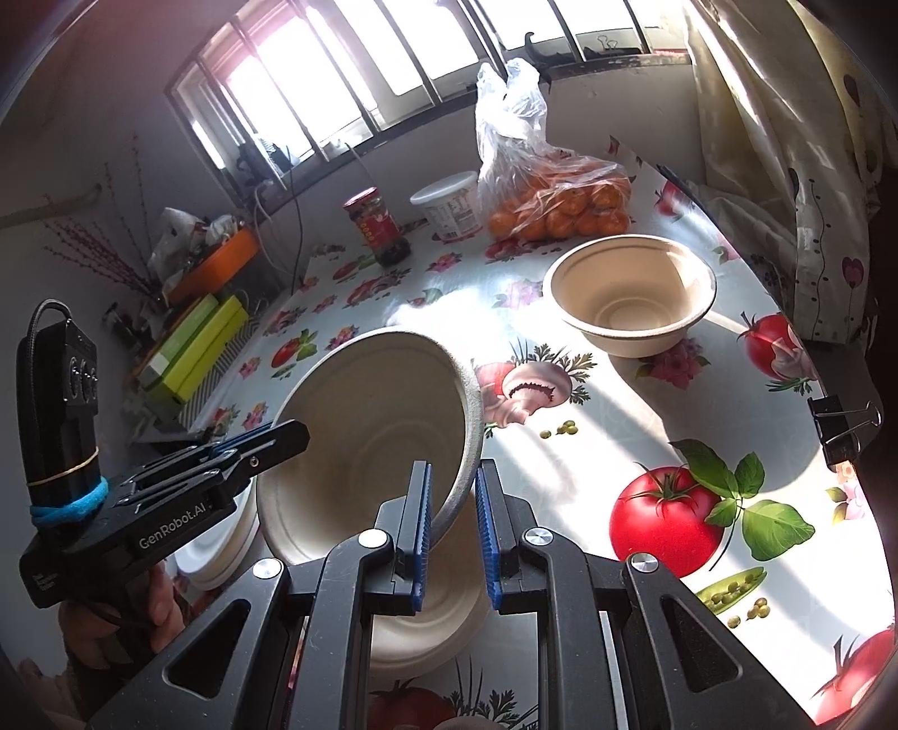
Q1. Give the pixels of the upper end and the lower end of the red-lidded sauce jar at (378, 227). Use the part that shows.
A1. (359, 193) and (398, 262)

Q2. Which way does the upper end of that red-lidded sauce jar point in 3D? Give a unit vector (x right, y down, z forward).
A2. [-0.39, -0.68, -0.62]

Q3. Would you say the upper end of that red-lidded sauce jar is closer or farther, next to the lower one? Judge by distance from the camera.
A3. Closer

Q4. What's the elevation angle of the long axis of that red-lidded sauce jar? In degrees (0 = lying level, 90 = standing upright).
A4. 88°

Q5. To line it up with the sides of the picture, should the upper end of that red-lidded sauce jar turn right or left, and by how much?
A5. Turn it 30° right

